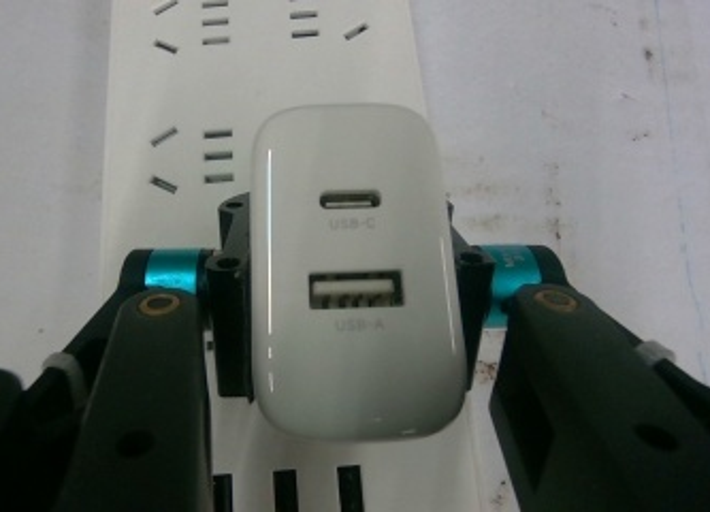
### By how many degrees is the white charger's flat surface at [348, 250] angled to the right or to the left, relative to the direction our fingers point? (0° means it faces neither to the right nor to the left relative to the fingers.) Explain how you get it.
Normal (right, down, forward): (0.13, -0.22, -0.97)
Fingers: (-0.13, -0.31, 0.94)
Result: 0 degrees

